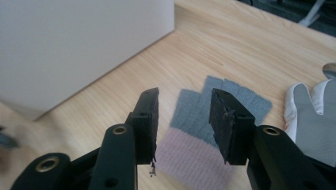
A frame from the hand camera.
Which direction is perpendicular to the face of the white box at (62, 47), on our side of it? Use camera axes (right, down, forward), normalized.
[0.69, 0.59, -0.43]
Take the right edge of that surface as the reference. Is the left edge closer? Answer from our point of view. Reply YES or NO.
YES
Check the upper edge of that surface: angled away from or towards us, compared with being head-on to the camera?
towards
